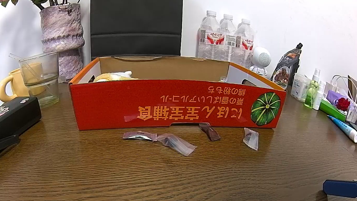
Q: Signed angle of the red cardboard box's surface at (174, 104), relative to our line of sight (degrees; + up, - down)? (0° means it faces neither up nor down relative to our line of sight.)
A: -26
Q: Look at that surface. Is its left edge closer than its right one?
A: Yep.
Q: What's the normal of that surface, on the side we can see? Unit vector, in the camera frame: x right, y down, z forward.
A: (0.20, 0.41, -0.89)
